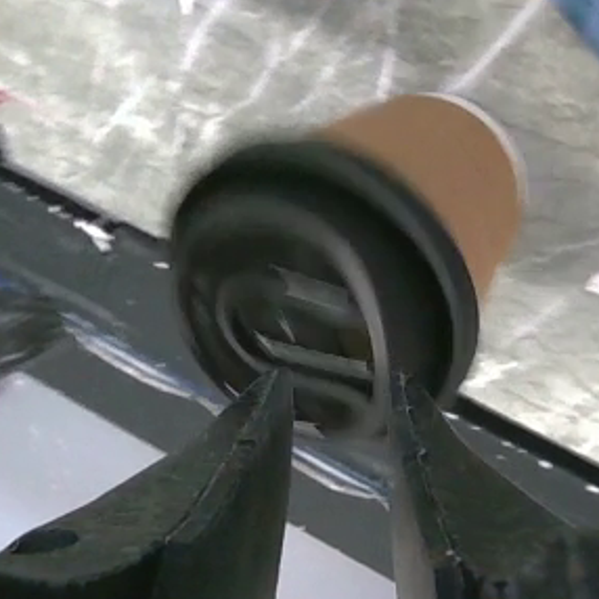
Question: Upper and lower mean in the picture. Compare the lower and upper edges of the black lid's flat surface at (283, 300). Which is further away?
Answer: Lower.

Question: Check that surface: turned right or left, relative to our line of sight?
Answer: Left.

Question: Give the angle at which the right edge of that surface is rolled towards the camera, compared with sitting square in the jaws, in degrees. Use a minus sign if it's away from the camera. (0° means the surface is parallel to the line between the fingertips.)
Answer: 28

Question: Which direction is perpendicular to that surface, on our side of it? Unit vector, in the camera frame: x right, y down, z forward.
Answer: (-0.54, 0.47, -0.70)

